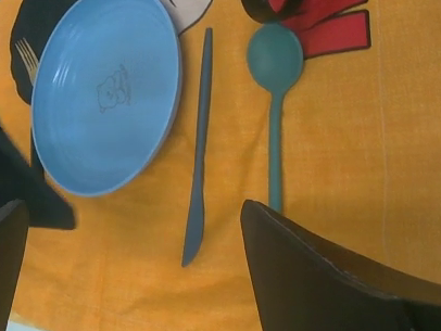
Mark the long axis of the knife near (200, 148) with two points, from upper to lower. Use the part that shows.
(209, 28) and (191, 267)
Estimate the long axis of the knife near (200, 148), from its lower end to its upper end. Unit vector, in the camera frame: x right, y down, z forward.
x=0.07, y=-1.00, z=0.02
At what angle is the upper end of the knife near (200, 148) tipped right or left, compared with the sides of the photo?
4° right
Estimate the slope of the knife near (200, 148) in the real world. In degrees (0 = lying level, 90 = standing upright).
2°
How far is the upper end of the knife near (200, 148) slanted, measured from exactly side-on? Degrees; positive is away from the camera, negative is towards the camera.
3
